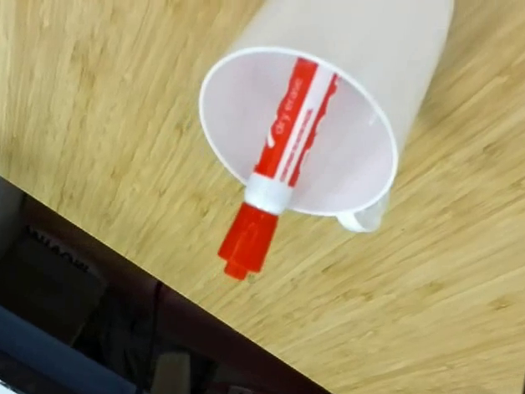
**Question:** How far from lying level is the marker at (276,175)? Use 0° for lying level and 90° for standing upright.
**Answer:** 44°

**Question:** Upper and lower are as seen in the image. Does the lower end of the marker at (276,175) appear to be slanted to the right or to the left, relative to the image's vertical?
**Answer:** Left

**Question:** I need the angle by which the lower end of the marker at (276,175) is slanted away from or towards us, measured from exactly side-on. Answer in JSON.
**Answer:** {"direction": "away", "degrees": 7}

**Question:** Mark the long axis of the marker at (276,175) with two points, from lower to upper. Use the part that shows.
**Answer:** (234,278) and (320,65)

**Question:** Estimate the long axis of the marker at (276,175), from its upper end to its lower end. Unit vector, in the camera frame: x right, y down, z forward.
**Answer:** (-0.37, 0.91, 0.16)

